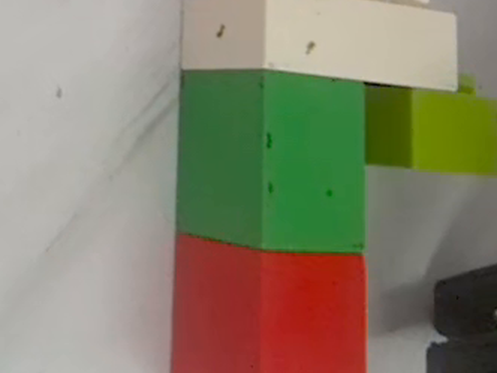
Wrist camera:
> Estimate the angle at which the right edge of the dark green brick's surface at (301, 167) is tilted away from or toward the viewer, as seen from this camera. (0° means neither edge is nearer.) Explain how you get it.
Normal (right, down, forward): x=0.61, y=0.04, z=-0.79
Result: 40° away
